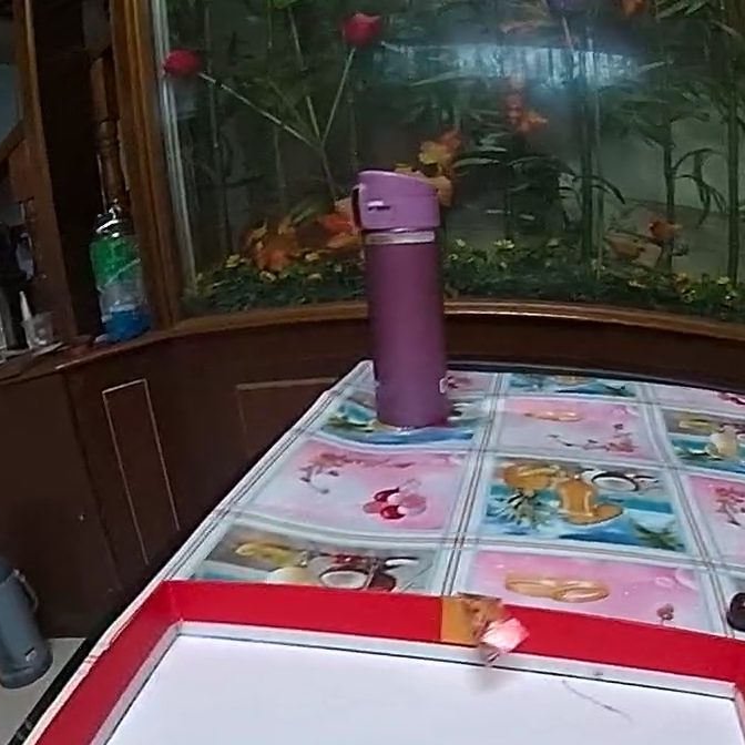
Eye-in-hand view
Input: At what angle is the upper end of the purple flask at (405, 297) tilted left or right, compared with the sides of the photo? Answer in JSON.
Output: {"direction": "left", "degrees": 5}
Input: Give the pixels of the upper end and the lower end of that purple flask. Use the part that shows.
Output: (394, 168) and (415, 428)
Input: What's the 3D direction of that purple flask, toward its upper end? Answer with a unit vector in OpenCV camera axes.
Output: (-0.09, -0.97, -0.24)
